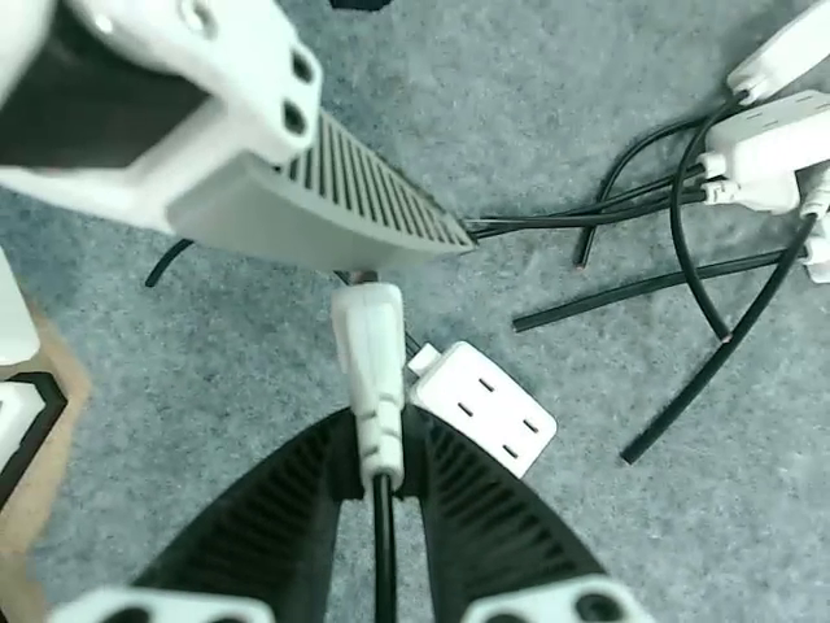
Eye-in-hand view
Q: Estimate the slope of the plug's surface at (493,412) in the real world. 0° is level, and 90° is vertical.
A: 5 degrees
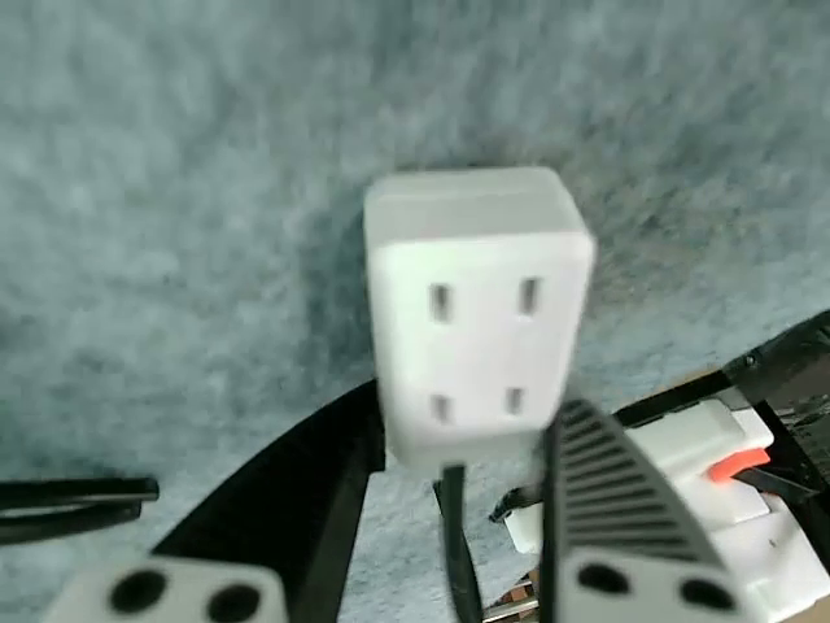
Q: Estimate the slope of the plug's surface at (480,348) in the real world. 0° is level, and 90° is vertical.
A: 14 degrees
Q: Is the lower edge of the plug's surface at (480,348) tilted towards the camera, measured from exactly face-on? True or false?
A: false
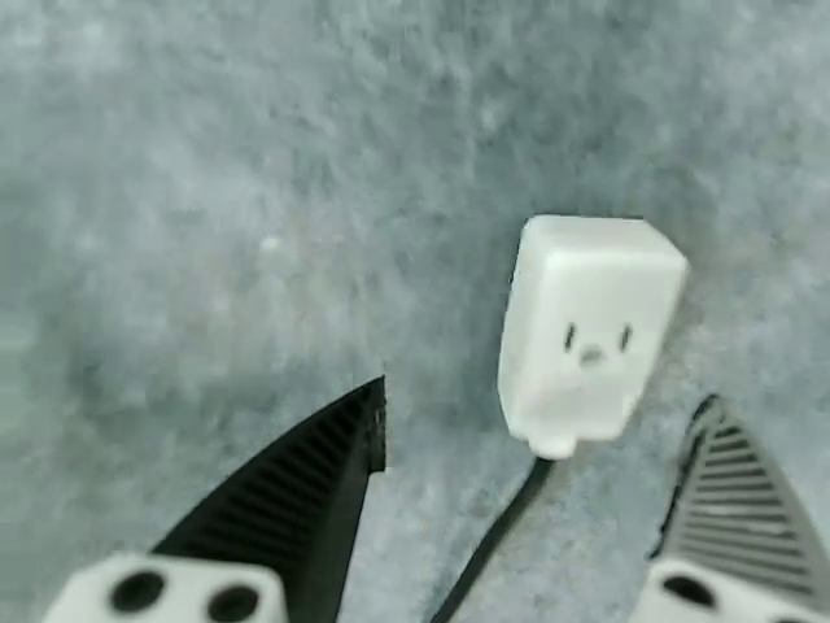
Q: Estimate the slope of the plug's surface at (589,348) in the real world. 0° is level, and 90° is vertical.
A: 2 degrees
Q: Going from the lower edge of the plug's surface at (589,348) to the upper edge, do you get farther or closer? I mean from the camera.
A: closer
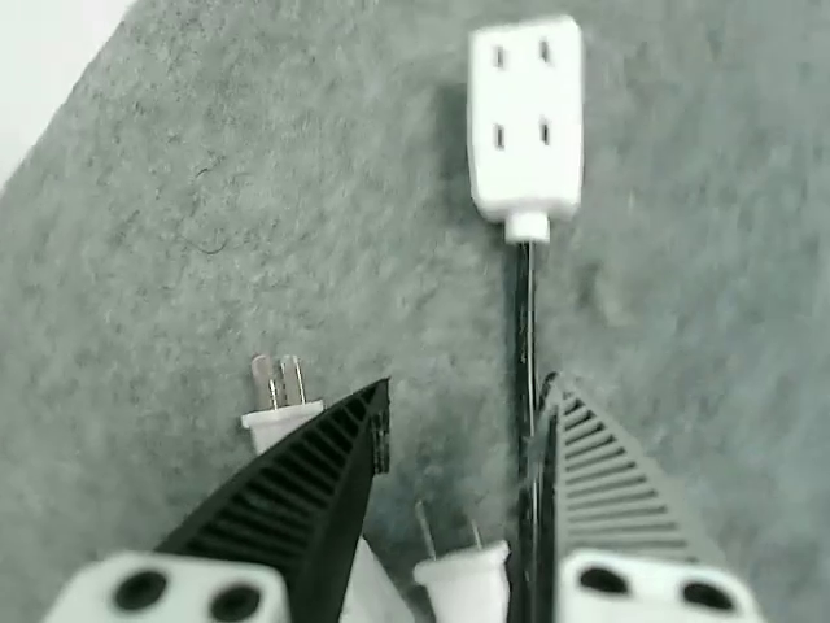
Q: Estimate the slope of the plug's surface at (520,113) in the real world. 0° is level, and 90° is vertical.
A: 1 degree
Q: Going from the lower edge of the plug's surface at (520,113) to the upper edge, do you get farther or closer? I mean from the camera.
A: farther
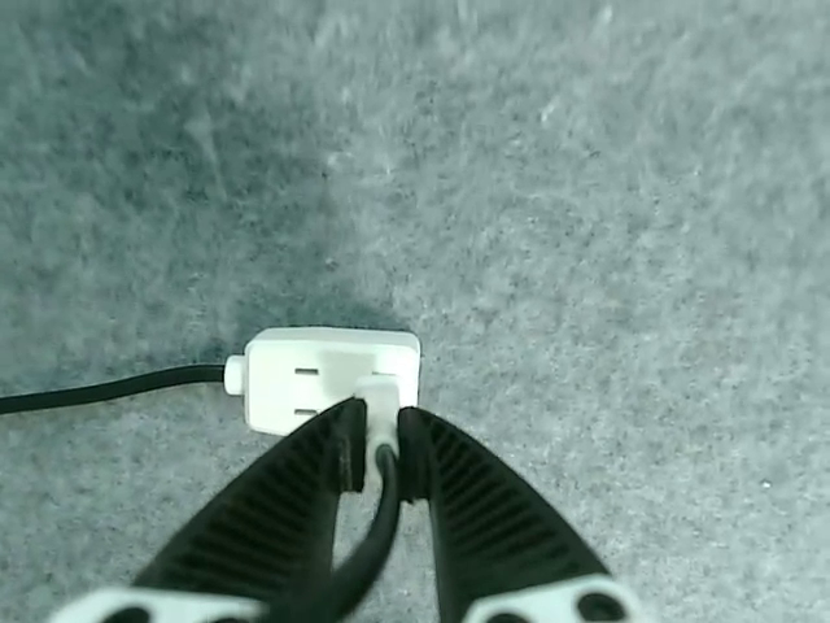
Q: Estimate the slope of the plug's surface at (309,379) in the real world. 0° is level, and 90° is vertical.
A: 4 degrees
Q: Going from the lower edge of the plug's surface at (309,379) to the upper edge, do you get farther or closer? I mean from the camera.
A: closer
